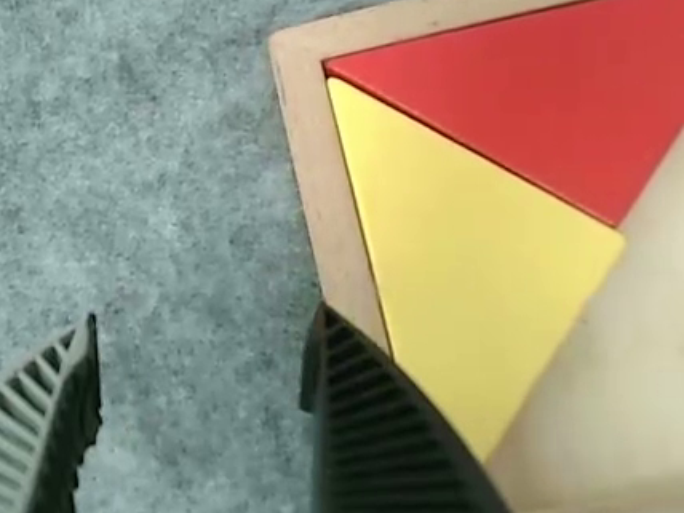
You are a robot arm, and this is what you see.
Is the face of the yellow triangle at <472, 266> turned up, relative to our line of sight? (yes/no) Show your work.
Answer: Normal (right, down, forward): x=0.00, y=-0.19, z=-0.98
Result: Yes.
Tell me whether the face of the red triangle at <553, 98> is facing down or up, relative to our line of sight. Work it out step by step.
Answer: Normal (right, down, forward): x=0.01, y=-0.21, z=-0.98
Result: Up.
